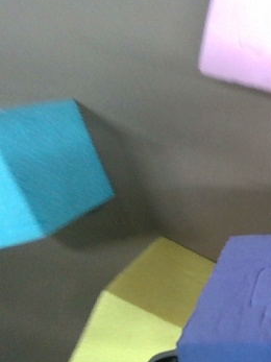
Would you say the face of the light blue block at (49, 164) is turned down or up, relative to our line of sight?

up

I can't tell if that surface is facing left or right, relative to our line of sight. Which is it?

right

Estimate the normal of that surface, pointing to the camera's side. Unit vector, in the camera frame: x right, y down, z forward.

(0.80, -0.23, -0.55)

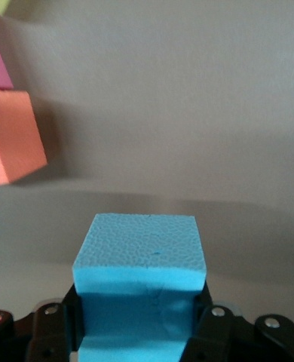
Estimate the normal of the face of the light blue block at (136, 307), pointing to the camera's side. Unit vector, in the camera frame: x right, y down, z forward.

(-0.04, 0.25, -0.97)

